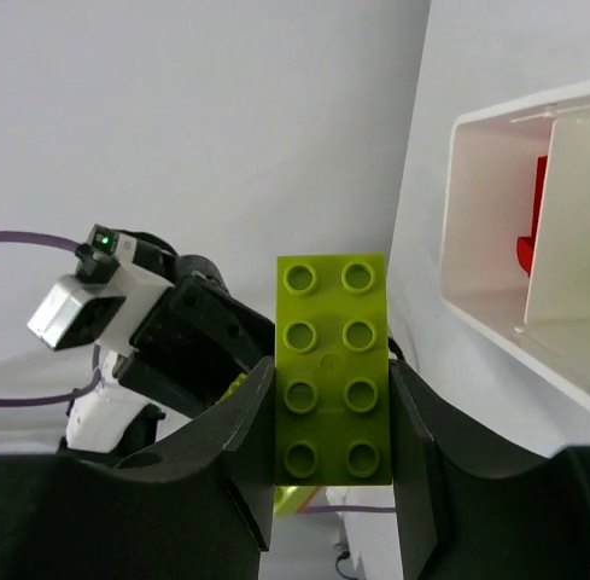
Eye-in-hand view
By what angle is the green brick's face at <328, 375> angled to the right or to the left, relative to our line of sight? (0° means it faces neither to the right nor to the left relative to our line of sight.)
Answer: 4° left
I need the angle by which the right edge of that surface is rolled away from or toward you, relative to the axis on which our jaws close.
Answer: 2° toward
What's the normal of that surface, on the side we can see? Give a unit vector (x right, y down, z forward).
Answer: x=-0.13, y=-0.19, z=-0.97
